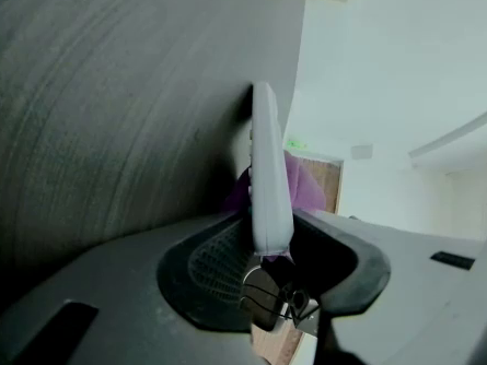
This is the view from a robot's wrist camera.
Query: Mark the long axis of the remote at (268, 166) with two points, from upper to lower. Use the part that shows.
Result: (264, 82) and (273, 255)
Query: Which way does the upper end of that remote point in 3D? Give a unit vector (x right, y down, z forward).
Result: [0.04, -0.90, 0.43]
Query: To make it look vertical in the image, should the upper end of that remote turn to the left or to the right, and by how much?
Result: Turn it 3 degrees to the right.
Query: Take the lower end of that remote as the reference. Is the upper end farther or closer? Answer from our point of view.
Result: Farther.
